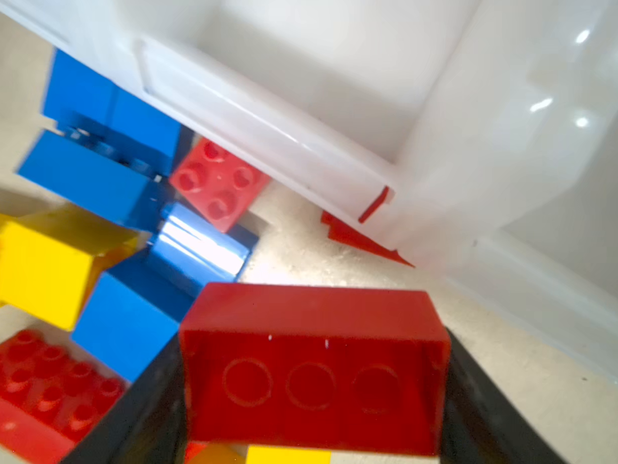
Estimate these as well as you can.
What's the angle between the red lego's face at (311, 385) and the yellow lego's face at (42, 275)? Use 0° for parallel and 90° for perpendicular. 2 degrees
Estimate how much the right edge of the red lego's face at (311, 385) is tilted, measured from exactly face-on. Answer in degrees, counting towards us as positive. 4
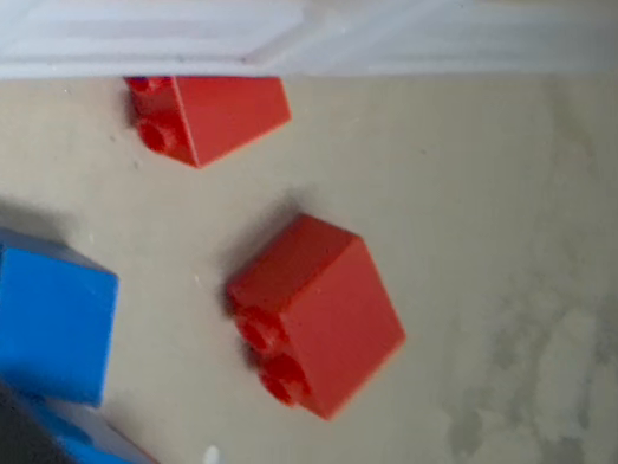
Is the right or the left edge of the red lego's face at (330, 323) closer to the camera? Left
